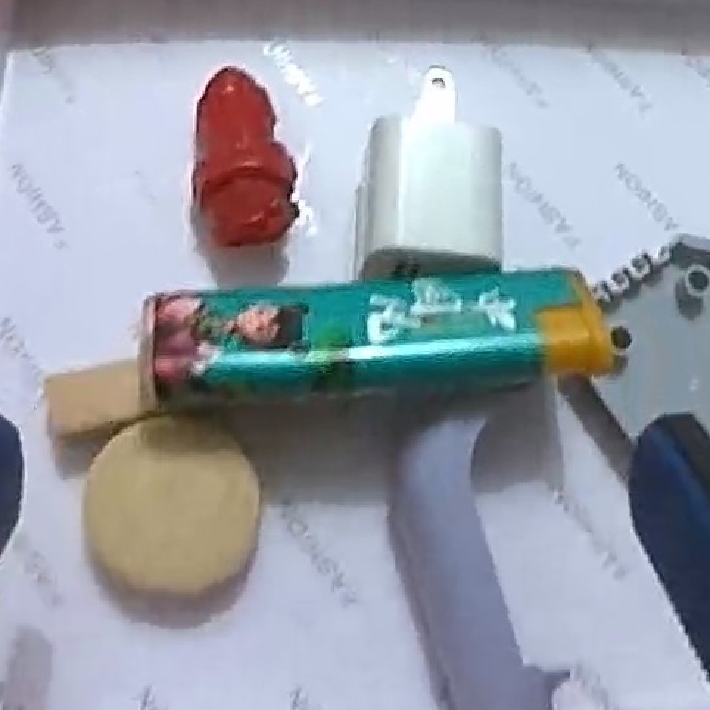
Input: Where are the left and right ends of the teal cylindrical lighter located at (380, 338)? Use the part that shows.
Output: (143, 347) and (616, 321)
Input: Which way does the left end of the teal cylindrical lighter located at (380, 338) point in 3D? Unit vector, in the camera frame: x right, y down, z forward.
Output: (-0.99, 0.05, -0.12)
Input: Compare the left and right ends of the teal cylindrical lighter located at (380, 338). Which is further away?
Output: The right end.
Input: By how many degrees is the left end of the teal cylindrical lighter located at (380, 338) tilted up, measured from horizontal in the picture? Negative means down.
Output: -3
